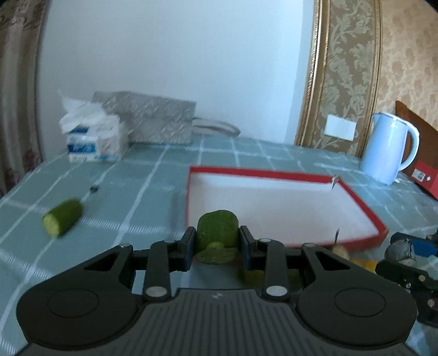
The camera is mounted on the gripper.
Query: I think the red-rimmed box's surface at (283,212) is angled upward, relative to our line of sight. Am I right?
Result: yes
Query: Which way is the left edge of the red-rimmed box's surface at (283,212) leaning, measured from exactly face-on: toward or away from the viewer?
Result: toward the viewer
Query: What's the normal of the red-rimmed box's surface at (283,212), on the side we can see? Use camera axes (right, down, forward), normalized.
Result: [0.13, -0.87, -0.47]
